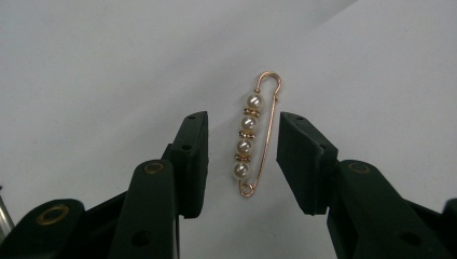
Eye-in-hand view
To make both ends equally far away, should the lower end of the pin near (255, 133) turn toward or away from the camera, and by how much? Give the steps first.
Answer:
Ends: lower (240, 195); upper (270, 71)
Axis, upper to lower (right, down, forward): [-0.24, 0.97, -0.08]
Result: turn it 6° away from the camera
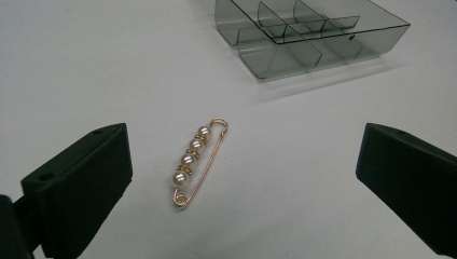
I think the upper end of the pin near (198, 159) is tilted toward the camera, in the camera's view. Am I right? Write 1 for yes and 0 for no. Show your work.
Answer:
Ends: upper (219, 116); lower (175, 205)
Axis, lower to upper (right, down, forward): [0.31, -0.72, 0.62]
Result: 0
